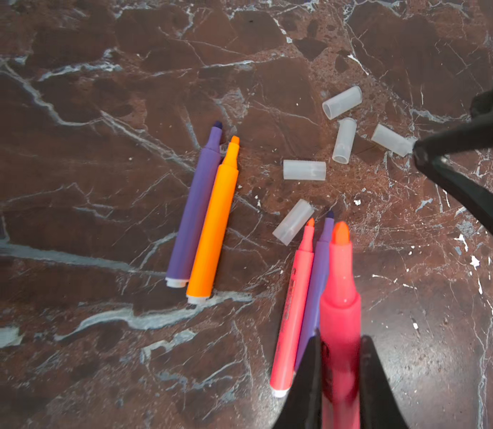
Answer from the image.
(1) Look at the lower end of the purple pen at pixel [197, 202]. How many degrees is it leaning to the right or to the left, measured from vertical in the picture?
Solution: to the left by 15 degrees
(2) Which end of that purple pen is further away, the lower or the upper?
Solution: the upper end
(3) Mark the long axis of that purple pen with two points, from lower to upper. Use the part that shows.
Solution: [175, 287] and [219, 121]
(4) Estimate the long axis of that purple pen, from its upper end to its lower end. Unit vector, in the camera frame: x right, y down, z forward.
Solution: x=-0.22, y=0.97, z=-0.13
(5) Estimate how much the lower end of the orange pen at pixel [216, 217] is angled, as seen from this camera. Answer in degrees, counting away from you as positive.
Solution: -6
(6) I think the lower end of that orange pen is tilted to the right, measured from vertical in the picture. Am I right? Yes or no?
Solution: no
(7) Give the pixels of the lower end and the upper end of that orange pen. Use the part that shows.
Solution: [196, 304] and [235, 136]
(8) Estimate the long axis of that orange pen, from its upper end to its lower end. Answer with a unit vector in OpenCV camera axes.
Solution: x=-0.20, y=0.97, z=-0.13
